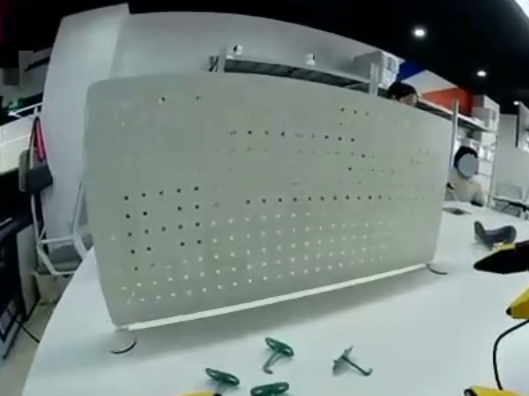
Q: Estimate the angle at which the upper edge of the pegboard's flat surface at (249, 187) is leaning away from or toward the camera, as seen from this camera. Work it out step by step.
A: Normal (right, down, forward): [0.32, 0.16, -0.93]
Result: 7° toward the camera
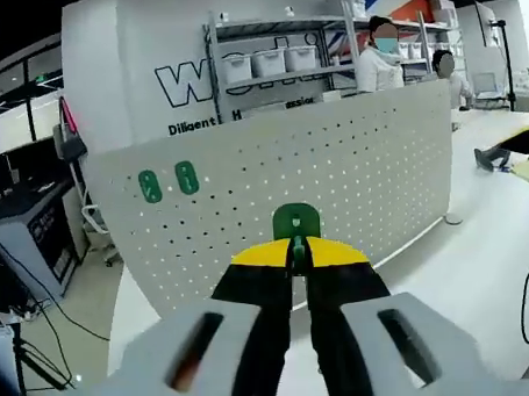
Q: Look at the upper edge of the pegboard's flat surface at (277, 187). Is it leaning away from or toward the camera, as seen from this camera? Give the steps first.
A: Normal (right, down, forward): [0.30, 0.35, -0.89]
Result: toward the camera
